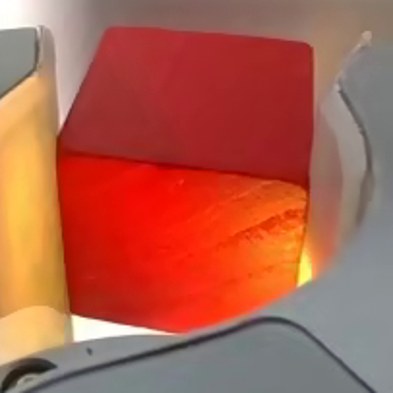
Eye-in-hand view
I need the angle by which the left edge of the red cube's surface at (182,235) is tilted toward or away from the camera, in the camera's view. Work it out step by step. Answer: Normal (right, down, forward): x=-0.09, y=0.56, z=-0.82
Result: 8° away from the camera
